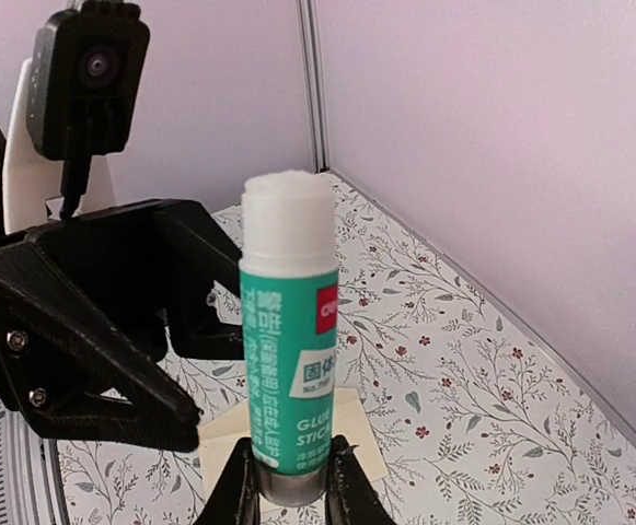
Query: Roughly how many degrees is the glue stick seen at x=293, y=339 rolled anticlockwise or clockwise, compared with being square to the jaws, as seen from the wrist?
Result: Clockwise by 1°
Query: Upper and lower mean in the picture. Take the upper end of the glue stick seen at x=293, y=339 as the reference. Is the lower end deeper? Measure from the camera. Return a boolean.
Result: True
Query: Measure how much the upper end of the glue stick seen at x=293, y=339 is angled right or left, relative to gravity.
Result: Right by 12°
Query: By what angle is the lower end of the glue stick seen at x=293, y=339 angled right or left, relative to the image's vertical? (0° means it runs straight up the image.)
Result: 0°
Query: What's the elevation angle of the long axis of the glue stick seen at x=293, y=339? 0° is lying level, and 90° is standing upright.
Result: 59°
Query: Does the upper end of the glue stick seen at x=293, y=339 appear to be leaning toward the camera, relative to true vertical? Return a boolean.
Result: False
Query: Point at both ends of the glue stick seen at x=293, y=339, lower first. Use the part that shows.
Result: x=293, y=505 and x=293, y=172
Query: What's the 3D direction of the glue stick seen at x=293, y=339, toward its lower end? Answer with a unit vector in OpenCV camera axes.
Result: (-0.01, 0.97, 0.22)
